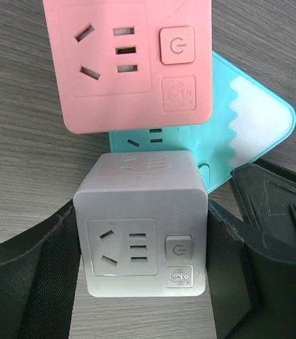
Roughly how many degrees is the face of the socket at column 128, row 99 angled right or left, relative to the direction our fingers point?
0°.

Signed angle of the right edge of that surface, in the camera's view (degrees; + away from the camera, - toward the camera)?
-4

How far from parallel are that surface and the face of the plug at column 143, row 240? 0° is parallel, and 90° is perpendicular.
3°.

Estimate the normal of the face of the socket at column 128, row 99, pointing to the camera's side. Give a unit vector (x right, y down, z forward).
x=0.00, y=0.34, z=-0.94

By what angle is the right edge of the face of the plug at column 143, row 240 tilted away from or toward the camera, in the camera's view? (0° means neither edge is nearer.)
3° toward the camera.

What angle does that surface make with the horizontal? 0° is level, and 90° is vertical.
24°.

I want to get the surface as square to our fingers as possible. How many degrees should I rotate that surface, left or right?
Turn it 2° right.

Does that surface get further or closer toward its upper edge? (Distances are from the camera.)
Closer.

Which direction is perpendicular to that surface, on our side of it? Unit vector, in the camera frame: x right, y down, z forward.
x=-0.03, y=0.29, z=-0.96

